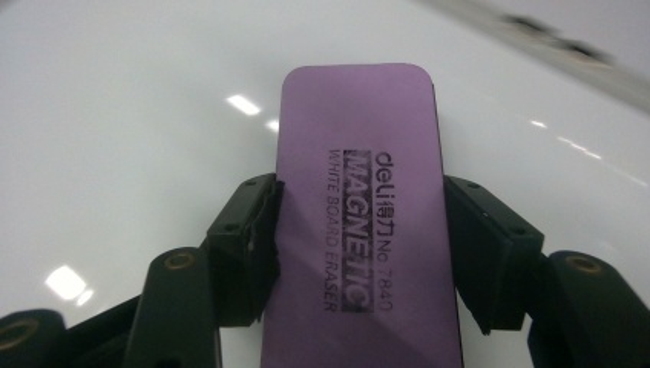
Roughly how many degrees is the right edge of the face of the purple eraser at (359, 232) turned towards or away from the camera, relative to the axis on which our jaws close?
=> 4° towards the camera
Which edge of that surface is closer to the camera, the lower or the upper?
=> the lower edge
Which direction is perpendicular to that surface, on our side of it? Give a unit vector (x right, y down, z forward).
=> [-0.06, -0.31, -0.95]
